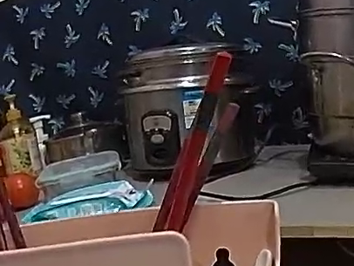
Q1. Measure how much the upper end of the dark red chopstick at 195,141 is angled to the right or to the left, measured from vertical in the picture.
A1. right by 19°

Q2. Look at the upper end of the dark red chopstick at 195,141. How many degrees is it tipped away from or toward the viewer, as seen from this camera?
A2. toward by 18°

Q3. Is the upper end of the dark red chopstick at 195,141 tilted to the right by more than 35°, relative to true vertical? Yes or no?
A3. no

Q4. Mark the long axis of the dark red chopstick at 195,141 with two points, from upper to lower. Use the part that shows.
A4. 228,52 and 165,233

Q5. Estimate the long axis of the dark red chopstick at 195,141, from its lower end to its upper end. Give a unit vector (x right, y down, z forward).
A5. x=0.27, y=-0.92, z=-0.29

